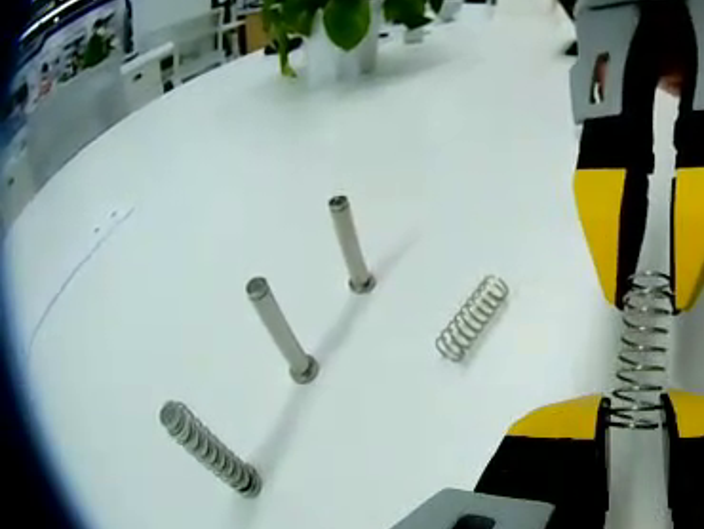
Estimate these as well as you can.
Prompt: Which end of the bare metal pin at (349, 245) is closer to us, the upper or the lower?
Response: the upper end

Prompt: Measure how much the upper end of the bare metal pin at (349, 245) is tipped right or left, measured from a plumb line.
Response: 1 degree left

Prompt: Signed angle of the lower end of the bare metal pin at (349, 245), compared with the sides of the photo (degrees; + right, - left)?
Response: 17

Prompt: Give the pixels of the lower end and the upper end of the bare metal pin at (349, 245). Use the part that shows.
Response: (365, 292) and (335, 196)

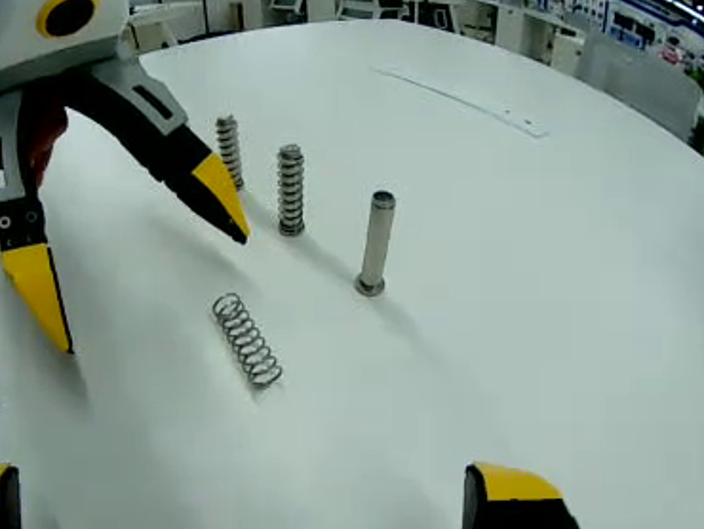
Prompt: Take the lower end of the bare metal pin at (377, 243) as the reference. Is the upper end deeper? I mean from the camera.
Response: no

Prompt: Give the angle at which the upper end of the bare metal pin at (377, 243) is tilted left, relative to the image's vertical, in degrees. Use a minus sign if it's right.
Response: -10

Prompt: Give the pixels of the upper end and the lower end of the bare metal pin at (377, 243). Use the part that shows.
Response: (385, 190) and (367, 296)

